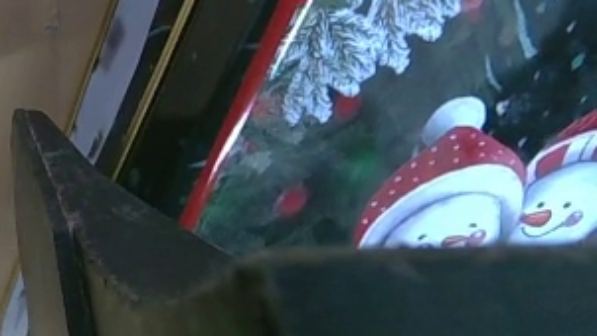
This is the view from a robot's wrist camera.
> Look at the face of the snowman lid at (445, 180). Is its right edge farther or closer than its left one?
Farther.
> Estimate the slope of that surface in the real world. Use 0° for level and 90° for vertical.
12 degrees.
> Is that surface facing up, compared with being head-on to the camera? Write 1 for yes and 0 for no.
0
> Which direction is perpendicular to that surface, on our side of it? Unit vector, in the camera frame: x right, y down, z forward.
[0.48, 0.51, -0.71]
